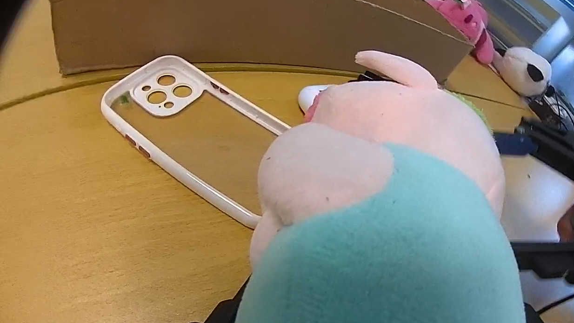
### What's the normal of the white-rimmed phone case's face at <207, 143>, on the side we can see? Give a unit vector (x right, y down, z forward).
[0.30, -0.61, -0.74]

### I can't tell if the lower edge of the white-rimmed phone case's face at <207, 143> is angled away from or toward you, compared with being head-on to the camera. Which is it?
toward

